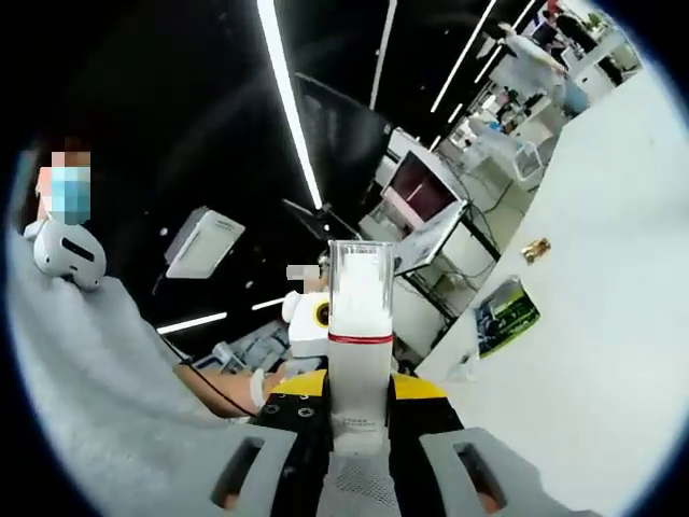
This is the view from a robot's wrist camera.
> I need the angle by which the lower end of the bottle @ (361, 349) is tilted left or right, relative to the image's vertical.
1° right.
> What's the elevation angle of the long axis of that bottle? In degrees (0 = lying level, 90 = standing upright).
43°.
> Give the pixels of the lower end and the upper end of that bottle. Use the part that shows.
(362, 455) and (360, 241)
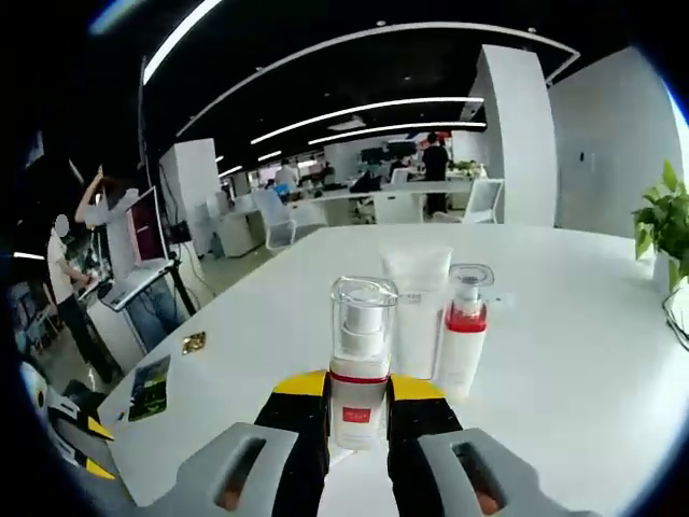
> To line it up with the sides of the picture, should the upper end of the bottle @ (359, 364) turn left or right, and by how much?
Turn it 5° left.
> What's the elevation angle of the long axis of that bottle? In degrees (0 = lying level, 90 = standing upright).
71°.
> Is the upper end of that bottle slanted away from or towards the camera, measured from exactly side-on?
Towards the camera.
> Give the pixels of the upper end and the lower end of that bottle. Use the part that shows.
(366, 277) and (351, 449)
